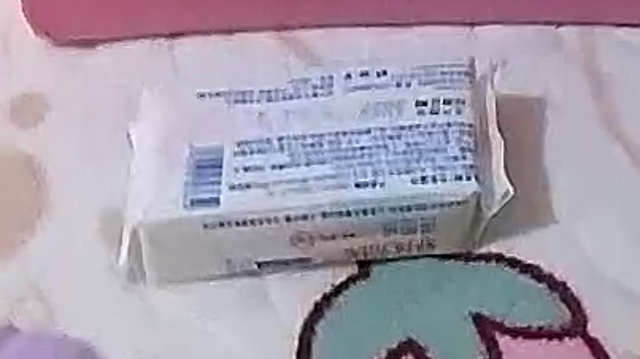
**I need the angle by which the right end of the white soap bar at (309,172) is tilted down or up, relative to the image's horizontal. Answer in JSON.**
{"direction": "up", "degrees": 9}

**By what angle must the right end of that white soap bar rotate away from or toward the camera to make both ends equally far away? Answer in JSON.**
{"turn": "away", "degrees": 3}

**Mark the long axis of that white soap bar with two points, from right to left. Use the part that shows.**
(507,146) and (114,205)

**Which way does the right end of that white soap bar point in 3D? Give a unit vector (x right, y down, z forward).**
x=0.99, y=-0.11, z=-0.03

